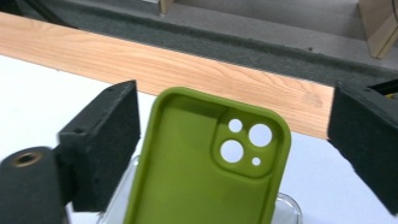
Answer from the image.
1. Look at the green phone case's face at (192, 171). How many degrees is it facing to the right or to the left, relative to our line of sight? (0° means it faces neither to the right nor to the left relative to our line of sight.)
left by 8 degrees
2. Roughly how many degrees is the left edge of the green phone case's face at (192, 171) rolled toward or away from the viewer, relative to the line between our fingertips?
away by 4 degrees
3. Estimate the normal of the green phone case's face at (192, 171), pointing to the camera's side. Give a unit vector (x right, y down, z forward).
x=-0.11, y=0.04, z=-0.99
